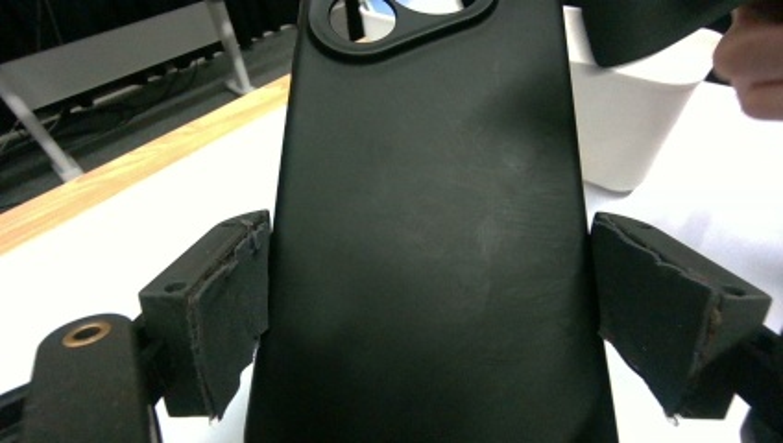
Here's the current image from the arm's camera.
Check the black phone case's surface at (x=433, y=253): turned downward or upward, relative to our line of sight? Up.
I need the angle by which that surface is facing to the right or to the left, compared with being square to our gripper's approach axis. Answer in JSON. {"direction": "left", "degrees": 6}
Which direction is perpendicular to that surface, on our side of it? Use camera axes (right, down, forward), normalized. [-0.09, -0.24, -0.97]
